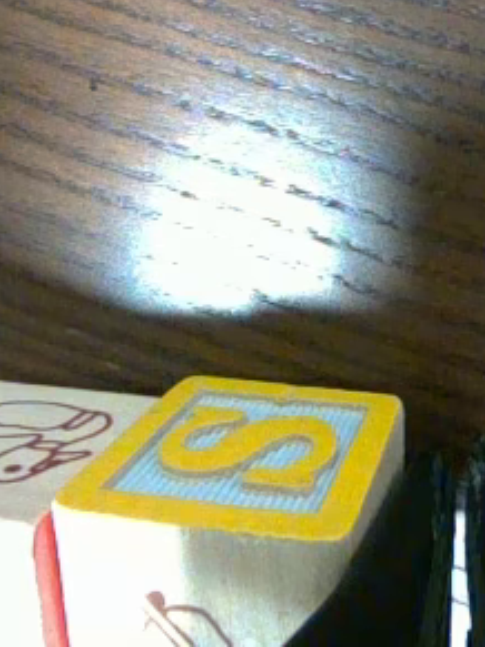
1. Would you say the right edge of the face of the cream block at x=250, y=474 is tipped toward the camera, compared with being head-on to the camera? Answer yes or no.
Yes
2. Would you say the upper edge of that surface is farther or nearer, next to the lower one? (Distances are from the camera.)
Farther
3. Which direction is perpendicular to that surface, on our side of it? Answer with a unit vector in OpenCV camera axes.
(-0.15, -0.82, -0.55)
